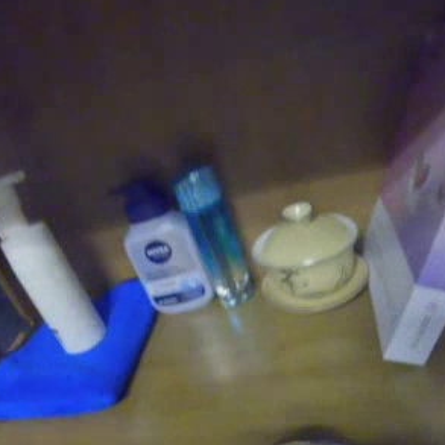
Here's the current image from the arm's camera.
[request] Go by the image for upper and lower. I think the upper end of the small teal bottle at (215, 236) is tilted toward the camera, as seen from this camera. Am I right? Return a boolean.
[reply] true
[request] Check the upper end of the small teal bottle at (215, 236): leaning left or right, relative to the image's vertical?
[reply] left
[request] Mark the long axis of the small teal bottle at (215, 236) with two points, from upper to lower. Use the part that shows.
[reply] (188, 169) and (243, 303)
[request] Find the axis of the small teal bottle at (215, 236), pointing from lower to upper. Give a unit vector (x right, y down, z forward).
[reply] x=-0.30, y=-0.87, z=-0.39
